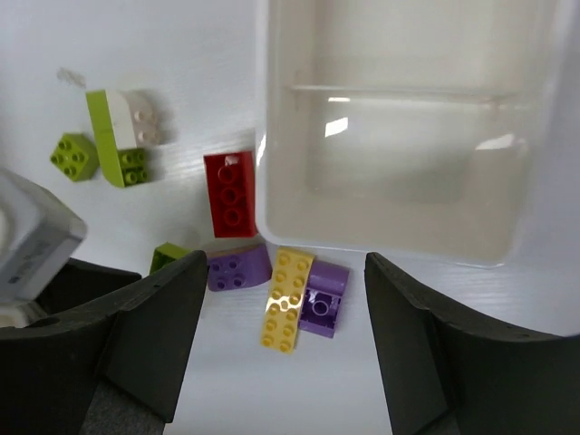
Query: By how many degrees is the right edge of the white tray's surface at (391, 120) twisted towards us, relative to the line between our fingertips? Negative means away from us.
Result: 12
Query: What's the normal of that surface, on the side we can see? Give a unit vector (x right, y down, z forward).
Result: (-0.24, 0.22, -0.95)
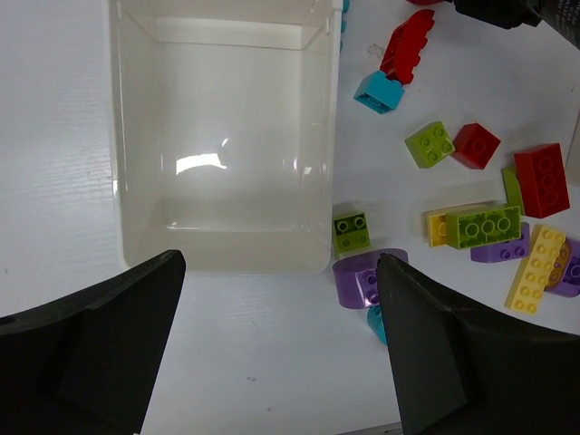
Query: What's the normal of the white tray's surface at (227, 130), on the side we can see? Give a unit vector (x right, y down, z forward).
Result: (0.16, 0.16, -0.97)
